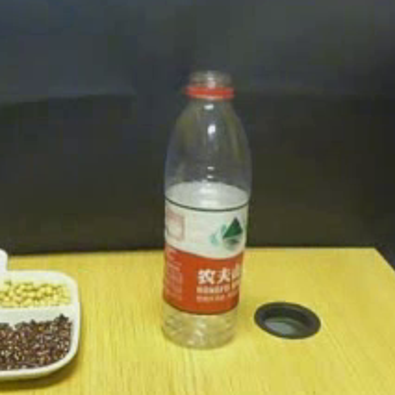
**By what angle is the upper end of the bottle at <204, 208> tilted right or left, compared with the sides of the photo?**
2° right

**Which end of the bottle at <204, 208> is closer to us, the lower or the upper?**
the upper end

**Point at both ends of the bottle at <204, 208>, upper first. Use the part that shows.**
<206, 71> and <194, 346>

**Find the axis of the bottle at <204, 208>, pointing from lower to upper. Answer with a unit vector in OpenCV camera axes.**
[0.05, -0.98, -0.17]

